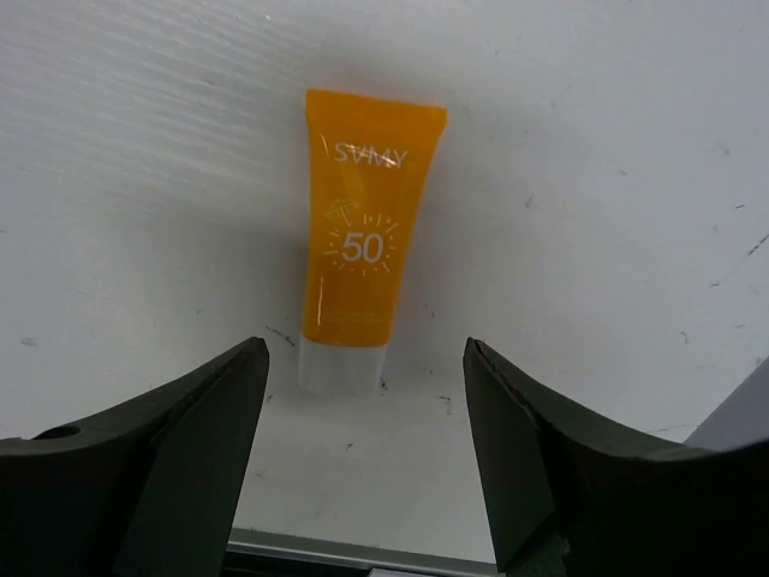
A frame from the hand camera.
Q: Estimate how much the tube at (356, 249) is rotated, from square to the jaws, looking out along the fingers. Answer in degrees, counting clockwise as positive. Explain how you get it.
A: Ends: upper (377, 96); lower (337, 395)
Axis, lower to upper (right, down, forward): x=0.15, y=-0.88, z=-0.46
Fingers: x=0.01, y=-0.77, z=0.64
Result: 9
